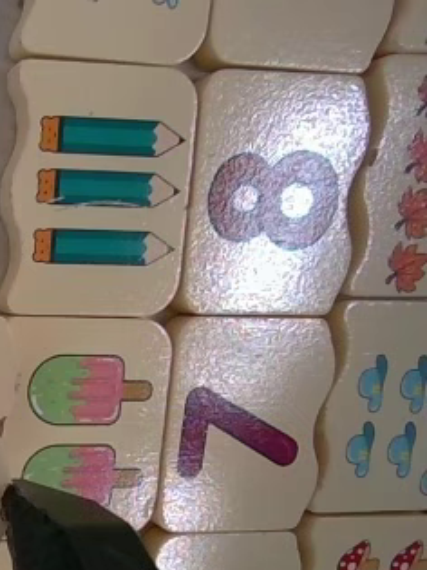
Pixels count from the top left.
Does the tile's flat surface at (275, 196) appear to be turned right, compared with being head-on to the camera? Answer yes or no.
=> Yes.
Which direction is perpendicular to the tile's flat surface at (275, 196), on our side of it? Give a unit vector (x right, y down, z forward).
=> (0.54, 0.04, -0.84)
